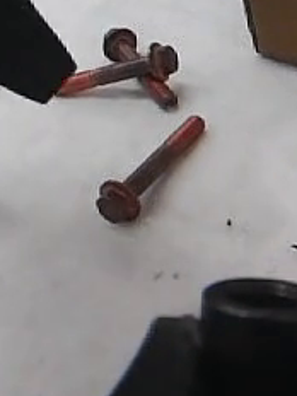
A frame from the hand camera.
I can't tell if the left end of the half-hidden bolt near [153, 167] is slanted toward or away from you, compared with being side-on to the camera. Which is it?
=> Toward
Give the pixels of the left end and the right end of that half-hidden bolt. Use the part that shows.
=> [103, 216] and [203, 119]
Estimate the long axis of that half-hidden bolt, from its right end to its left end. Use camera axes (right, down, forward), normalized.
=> (-0.54, 0.55, -0.64)
